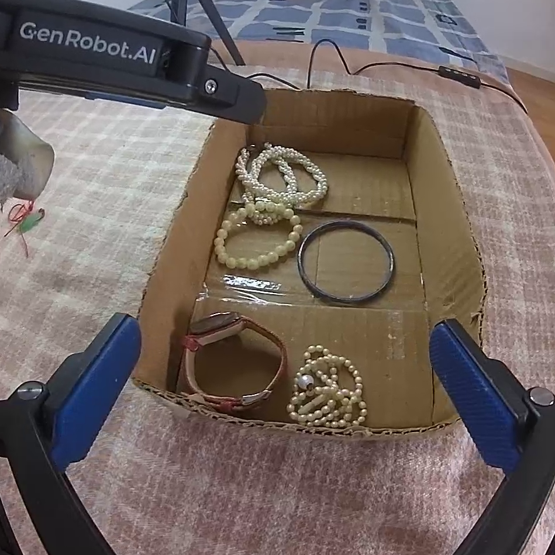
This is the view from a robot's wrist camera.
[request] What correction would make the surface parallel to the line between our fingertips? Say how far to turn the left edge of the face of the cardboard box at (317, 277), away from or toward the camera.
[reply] Turn it 1 deg toward the camera.
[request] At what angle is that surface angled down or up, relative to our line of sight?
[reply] 33 deg up.
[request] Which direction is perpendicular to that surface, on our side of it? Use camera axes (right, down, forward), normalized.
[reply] x=-0.03, y=-0.54, z=-0.84
